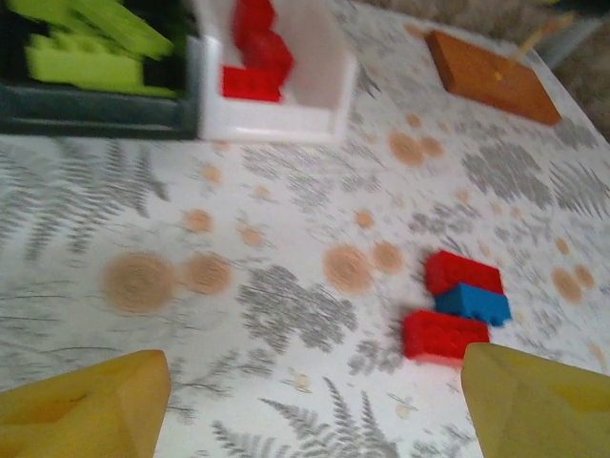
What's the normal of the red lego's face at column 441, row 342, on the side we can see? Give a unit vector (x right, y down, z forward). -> [0.37, -0.38, -0.85]
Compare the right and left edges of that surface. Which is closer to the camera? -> The left edge.
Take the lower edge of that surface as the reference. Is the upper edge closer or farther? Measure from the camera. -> Farther.
